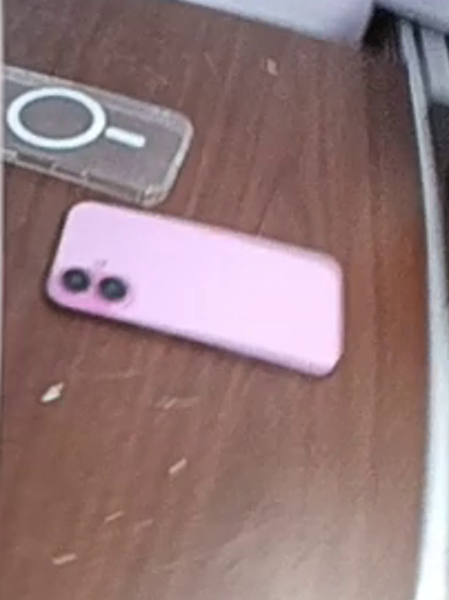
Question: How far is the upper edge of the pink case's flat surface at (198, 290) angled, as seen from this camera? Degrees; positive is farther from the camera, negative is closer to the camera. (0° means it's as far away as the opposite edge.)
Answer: 38

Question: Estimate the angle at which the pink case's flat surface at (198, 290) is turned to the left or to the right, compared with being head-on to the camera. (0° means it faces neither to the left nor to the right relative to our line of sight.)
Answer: Right by 16 degrees

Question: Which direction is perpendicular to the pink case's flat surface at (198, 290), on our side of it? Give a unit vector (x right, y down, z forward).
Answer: (0.25, -0.60, -0.76)

